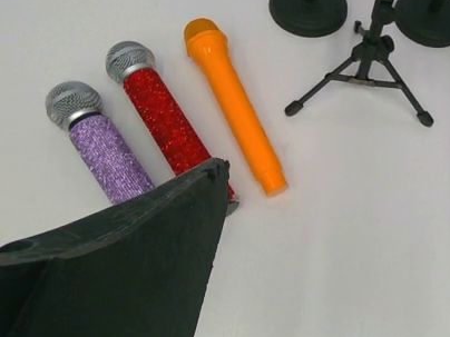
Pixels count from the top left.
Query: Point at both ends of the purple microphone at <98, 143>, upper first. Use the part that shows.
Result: <58, 84> and <136, 199>
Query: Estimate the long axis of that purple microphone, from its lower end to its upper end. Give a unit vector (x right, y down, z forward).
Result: [-0.56, -0.77, 0.30]
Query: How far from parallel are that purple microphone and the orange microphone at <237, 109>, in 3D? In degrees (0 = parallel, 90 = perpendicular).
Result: 12 deg
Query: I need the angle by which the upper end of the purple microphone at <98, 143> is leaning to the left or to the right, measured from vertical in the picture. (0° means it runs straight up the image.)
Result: Left by 34 deg
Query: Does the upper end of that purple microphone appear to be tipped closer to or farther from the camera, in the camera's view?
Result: Farther
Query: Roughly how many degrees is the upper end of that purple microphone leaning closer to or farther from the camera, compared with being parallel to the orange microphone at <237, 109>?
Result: Closer by 1 deg
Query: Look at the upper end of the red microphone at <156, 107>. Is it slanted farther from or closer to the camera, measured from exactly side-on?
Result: Farther
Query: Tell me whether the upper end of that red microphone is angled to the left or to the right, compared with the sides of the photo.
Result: Left
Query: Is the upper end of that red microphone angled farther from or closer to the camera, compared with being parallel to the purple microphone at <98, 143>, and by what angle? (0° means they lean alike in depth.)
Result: Farther by 3 deg
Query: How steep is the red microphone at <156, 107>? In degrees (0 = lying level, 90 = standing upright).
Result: 3 deg
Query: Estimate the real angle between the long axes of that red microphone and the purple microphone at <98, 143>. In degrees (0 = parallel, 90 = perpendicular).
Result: 6 deg
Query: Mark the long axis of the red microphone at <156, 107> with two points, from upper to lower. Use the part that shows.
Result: <119, 43> and <192, 168>
